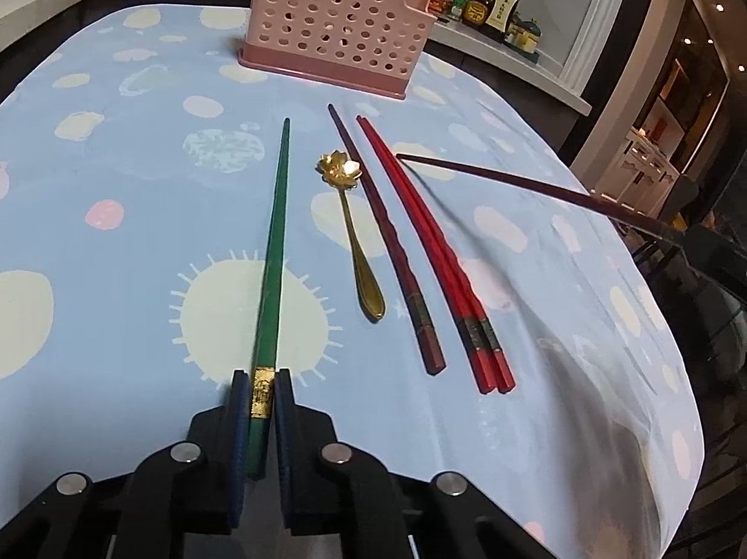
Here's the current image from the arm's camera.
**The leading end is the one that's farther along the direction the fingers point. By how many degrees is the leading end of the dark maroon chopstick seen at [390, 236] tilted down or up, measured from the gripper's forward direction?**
37 deg up

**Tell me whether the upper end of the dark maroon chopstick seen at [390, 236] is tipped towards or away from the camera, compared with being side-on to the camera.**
away from the camera

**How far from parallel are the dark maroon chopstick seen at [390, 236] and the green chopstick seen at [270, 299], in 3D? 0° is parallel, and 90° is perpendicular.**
9 deg

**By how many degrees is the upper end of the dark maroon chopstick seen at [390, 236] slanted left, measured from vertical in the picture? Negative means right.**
22

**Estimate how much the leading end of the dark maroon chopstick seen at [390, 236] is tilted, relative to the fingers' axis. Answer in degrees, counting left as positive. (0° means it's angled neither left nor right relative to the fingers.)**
4

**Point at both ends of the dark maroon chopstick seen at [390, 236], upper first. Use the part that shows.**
[329, 103] and [437, 373]

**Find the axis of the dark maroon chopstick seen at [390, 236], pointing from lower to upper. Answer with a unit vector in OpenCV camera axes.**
x=-0.24, y=-0.78, z=0.57

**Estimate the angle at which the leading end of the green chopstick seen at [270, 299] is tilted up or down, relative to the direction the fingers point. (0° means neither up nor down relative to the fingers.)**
35 deg up

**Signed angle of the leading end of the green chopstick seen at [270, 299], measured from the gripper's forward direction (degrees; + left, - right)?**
-7

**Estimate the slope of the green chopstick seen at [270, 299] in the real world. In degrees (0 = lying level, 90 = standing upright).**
1 deg

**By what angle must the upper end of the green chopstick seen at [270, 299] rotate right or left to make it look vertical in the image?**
turn it 5 deg left

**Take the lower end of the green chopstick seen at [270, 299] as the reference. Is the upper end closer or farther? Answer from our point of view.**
farther

